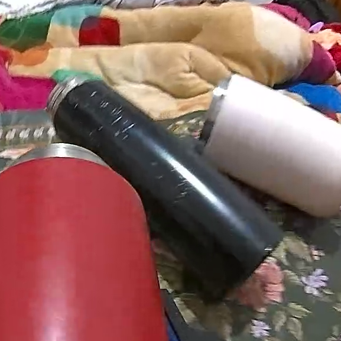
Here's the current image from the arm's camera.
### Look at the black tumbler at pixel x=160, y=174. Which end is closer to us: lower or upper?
Lower

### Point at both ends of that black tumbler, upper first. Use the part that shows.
x=61, y=81 and x=251, y=273

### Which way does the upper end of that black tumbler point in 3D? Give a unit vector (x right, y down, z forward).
(-0.66, -0.64, 0.39)

